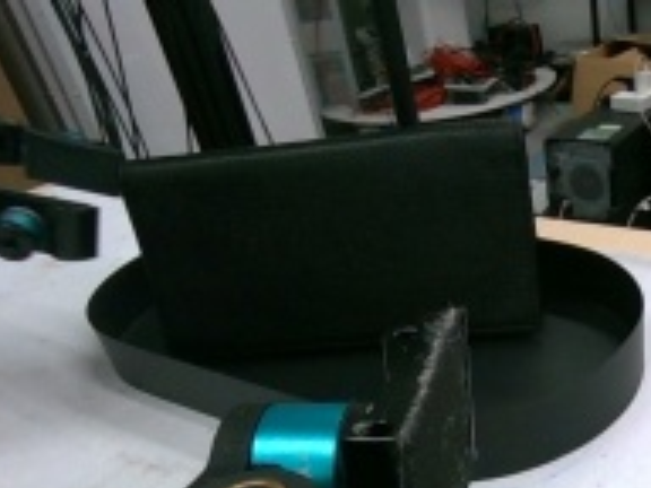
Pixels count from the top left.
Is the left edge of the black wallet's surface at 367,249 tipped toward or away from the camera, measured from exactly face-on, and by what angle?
19° away.
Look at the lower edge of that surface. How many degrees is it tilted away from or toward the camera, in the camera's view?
0°.
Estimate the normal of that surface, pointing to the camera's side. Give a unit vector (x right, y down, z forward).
[-0.37, 0.00, -0.93]
